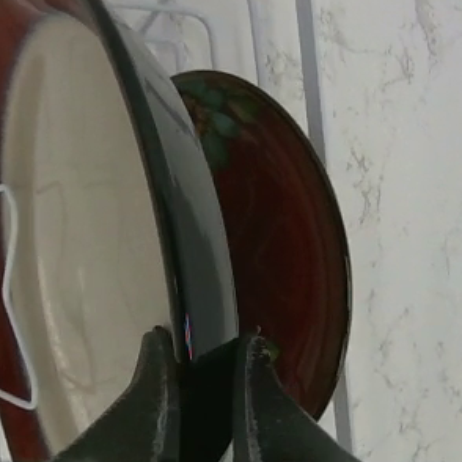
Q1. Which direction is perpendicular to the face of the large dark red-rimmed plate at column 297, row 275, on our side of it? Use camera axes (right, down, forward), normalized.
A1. (-0.53, 0.06, -0.85)

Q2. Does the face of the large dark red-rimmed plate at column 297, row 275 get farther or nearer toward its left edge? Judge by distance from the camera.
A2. Farther.

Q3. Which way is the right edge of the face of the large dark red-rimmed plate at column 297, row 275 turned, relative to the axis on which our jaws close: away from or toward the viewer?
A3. Toward.

